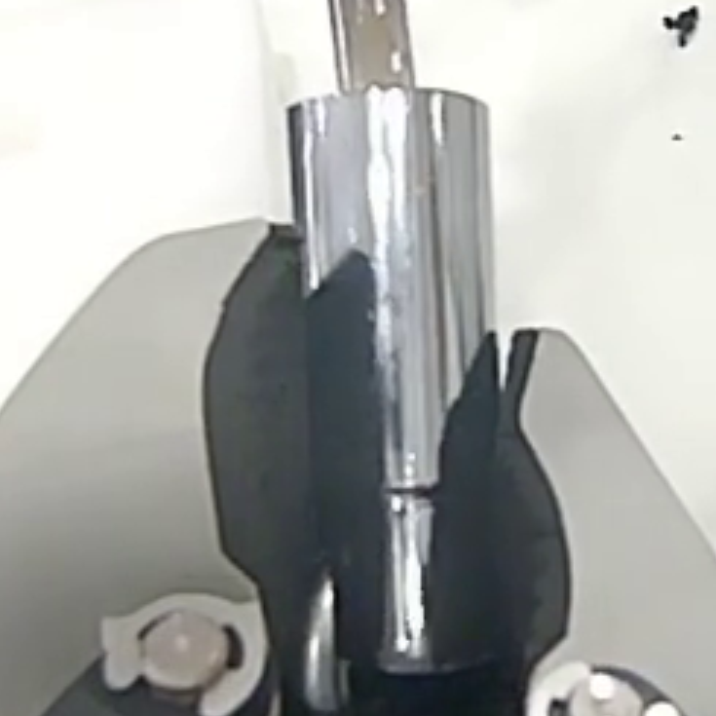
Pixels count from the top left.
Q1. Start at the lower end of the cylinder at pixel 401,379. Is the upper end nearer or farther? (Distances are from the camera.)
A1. farther

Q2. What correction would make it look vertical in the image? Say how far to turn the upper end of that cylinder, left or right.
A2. turn it right by 2 degrees

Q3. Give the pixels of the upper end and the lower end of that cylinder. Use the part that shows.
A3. 390,87 and 412,674

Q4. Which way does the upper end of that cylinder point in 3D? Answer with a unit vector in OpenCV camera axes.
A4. x=-0.03, y=-0.99, z=0.16

